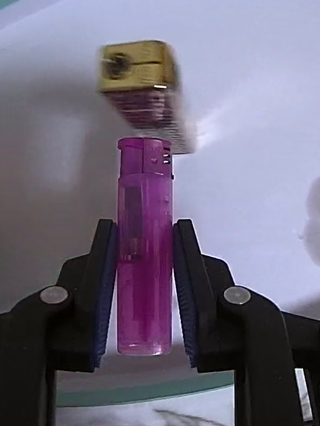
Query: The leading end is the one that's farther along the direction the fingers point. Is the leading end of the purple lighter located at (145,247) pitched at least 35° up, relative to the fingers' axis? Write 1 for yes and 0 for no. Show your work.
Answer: Ends: upper (146,138); lower (143,355)
Axis, lower to upper (right, down, forward): (0.00, -1.00, 0.06)
Fingers: (-0.05, -0.46, 0.89)
Result: 1
